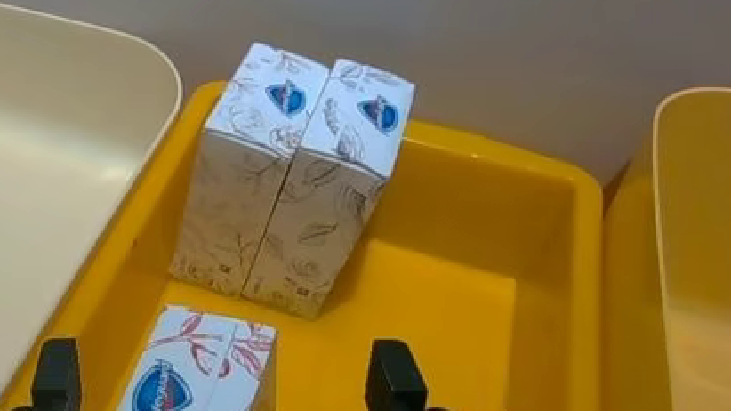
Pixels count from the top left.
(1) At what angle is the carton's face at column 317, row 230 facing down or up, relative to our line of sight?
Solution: down by 46°
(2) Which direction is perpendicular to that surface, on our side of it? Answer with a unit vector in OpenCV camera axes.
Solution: (-0.17, 0.67, -0.72)
